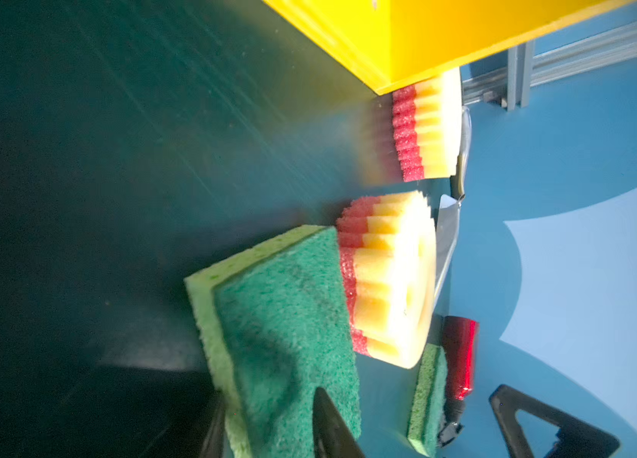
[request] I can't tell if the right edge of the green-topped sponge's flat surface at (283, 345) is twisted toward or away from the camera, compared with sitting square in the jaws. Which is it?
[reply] Away
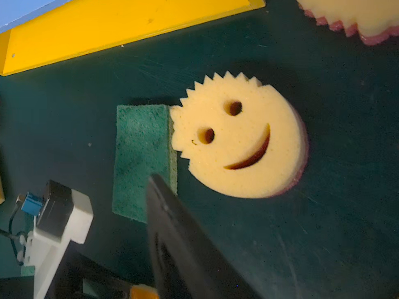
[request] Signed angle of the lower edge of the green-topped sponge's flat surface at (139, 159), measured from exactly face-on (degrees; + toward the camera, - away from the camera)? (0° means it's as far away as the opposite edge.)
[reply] 5
